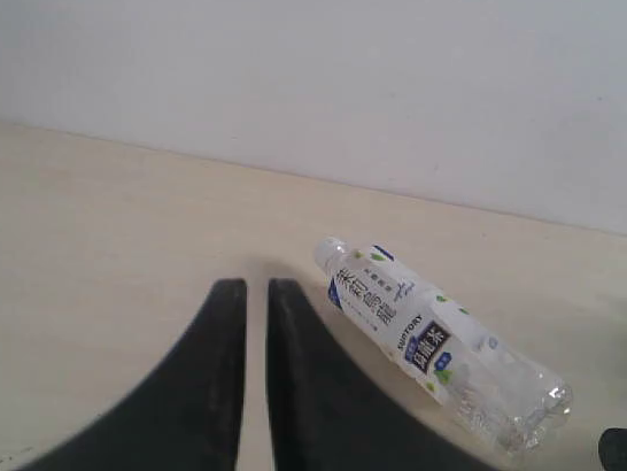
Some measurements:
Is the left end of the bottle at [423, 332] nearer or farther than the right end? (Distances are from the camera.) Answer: farther
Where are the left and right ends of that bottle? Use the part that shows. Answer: [321, 241] and [546, 444]
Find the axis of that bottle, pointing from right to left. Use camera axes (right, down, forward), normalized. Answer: [-0.59, -0.53, 0.61]
